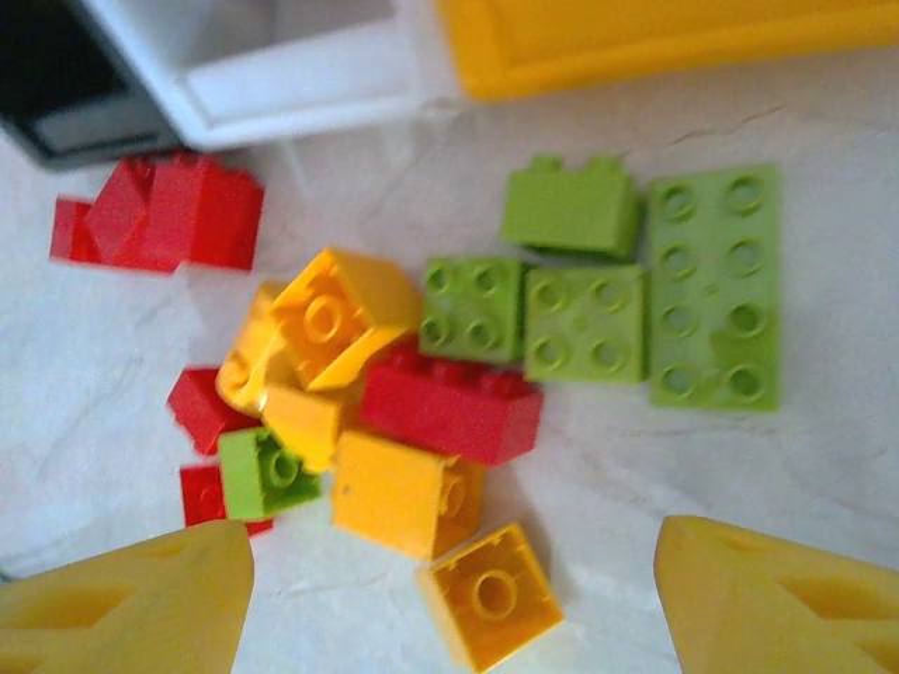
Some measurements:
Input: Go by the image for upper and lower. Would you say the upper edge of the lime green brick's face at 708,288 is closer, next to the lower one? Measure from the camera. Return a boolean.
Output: false
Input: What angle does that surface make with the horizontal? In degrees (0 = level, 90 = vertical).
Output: 5°
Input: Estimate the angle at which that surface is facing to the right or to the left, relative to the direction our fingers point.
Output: left by 29°
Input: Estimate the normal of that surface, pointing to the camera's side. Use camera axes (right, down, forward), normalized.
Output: x=-0.43, y=-0.08, z=-0.90
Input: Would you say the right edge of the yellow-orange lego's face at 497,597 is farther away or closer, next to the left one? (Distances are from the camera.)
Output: farther away
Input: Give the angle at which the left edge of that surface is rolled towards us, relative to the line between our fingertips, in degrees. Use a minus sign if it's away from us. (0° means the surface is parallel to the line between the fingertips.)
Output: 9
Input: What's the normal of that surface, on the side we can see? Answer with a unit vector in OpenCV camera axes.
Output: x=0.15, y=-0.46, z=-0.87
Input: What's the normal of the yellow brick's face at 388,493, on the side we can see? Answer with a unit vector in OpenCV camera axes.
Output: x=-0.48, y=-0.01, z=-0.87
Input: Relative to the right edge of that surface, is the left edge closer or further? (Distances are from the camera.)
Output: further
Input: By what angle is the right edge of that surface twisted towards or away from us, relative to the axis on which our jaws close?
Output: towards by 29°
